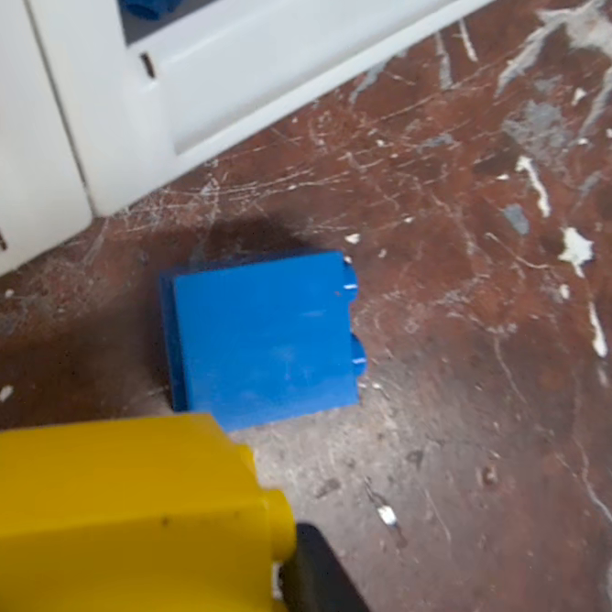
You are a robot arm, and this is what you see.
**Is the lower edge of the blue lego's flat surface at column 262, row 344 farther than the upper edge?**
Yes.

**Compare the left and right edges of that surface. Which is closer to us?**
Left.

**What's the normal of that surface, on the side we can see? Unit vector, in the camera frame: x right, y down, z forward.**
[0.44, 0.12, -0.89]

